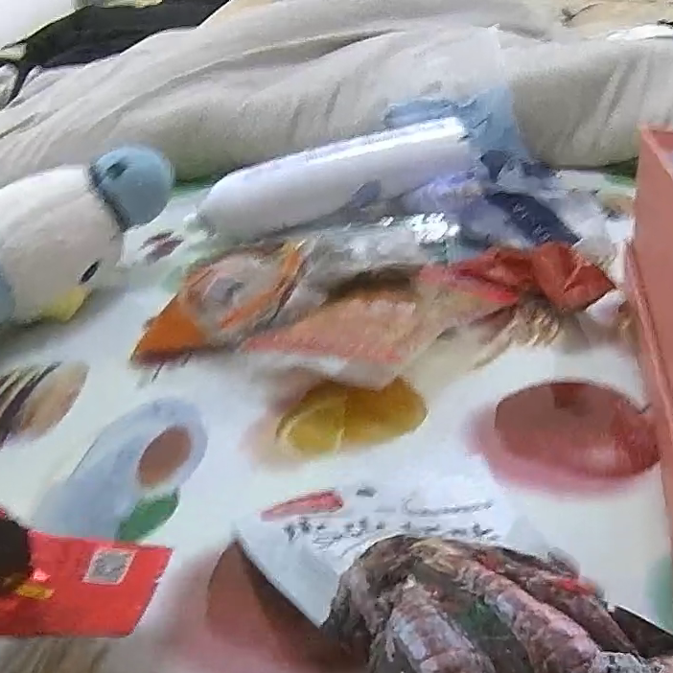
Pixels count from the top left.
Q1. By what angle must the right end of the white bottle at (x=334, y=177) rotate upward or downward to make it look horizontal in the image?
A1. turn it 16° down

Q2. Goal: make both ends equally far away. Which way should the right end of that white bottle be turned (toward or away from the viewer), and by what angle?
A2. turn it 3° toward the viewer

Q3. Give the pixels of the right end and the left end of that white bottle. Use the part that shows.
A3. (x=471, y=143) and (x=201, y=222)

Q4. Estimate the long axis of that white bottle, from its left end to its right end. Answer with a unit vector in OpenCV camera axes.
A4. (0.95, -0.31, -0.01)

